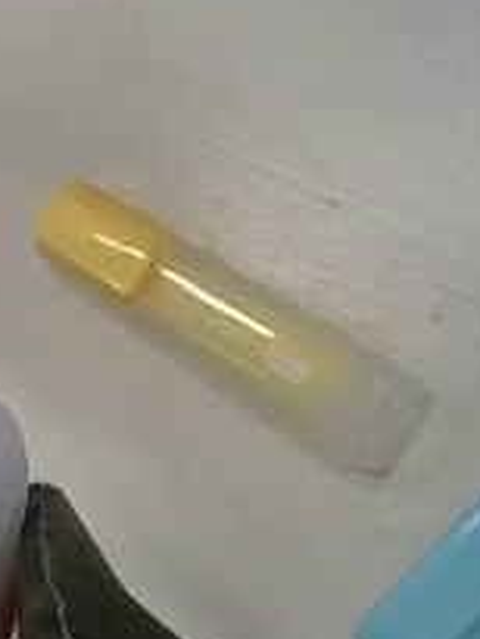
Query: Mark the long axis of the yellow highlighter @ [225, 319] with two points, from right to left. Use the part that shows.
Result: [410, 442] and [46, 200]
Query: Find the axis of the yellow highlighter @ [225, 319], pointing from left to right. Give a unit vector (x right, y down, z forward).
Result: (0.72, 0.48, -0.51)
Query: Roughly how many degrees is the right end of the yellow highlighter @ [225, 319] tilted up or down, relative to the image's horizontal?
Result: Down by 34°
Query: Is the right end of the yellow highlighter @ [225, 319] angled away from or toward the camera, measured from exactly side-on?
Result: Toward
